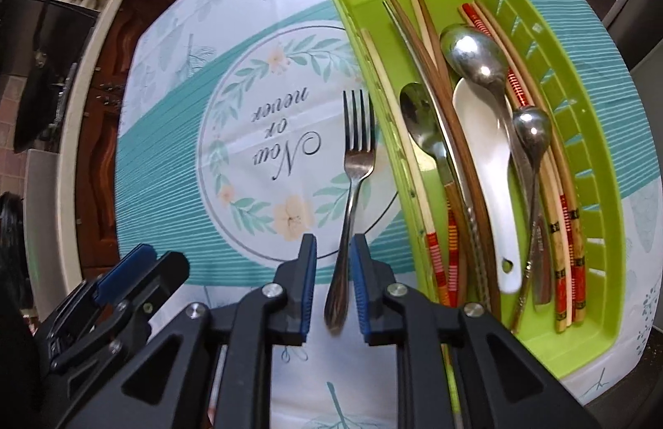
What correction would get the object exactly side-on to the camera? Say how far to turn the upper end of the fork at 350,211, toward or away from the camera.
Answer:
turn it away from the camera by 4°
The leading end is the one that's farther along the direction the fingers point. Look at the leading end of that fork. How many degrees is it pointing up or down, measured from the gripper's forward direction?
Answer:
up by 71°
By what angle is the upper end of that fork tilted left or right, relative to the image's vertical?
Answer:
right by 9°
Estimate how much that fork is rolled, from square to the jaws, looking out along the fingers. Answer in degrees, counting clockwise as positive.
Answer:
9
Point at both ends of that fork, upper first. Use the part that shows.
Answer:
366,90 and 330,331
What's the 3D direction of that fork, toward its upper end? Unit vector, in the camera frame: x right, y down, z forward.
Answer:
x=0.15, y=-0.99, z=-0.07
